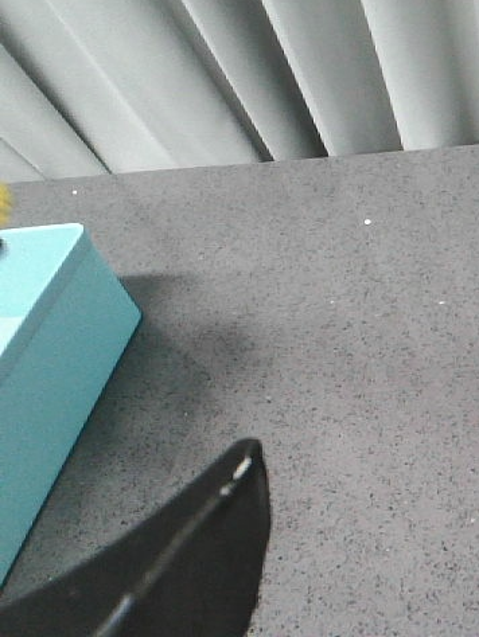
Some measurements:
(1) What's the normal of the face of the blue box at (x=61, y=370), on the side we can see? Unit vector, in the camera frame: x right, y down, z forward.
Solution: (0.89, 0.02, -0.46)
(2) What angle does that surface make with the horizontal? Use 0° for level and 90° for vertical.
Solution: 85 deg
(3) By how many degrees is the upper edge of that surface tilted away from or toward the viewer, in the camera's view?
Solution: 4 deg toward the viewer
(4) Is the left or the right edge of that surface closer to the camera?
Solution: The left edge
